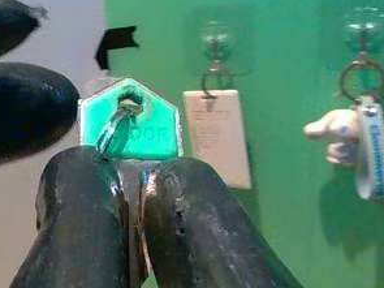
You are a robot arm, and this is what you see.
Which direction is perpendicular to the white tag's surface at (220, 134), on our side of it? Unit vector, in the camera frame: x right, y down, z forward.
(-0.44, 0.33, -0.83)
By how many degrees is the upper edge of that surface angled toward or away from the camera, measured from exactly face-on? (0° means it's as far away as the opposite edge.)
toward by 20°
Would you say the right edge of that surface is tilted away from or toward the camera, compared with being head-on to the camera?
toward
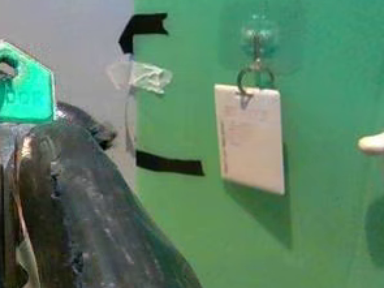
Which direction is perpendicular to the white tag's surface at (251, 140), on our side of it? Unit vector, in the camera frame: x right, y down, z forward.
(-0.52, 0.38, -0.77)
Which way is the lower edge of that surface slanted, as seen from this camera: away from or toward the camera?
away
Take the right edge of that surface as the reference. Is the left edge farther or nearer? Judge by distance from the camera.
farther
